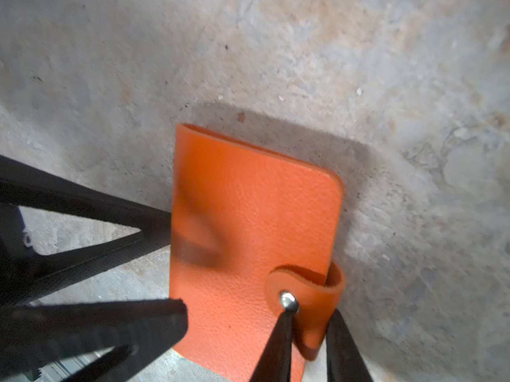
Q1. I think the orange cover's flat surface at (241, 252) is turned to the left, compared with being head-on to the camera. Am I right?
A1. Yes.

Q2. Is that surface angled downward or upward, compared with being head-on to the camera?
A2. Downward.

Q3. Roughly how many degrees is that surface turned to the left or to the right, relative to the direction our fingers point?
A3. To the left by 19°.

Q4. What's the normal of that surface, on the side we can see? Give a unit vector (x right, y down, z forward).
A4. (-0.51, 0.27, -0.82)

